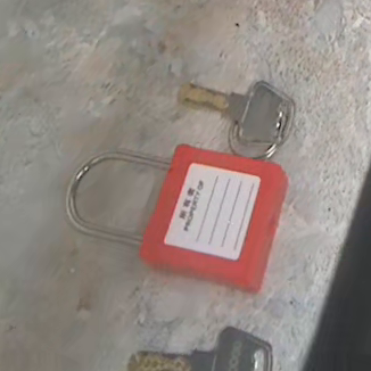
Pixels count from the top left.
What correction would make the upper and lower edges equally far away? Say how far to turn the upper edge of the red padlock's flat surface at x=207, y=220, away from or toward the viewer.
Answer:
Turn it toward the viewer by 15°
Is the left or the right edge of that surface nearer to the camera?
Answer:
The right edge
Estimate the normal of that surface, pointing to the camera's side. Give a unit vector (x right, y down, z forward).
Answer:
[-0.27, -0.28, -0.92]
